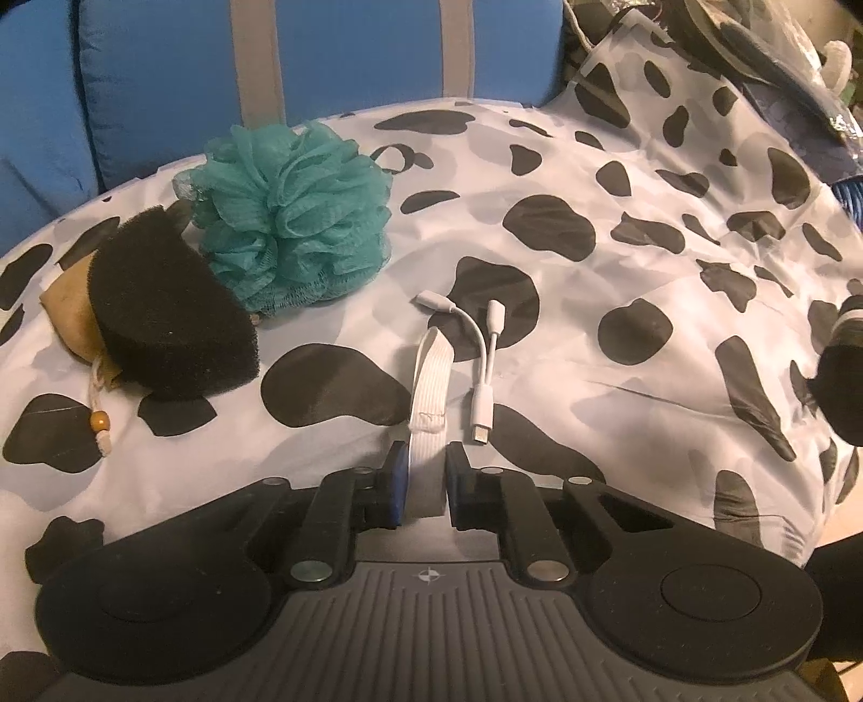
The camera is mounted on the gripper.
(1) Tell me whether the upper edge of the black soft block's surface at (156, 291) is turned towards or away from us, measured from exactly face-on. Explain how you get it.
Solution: Normal (right, down, forward): x=0.35, y=-0.62, z=-0.70
Result: Away
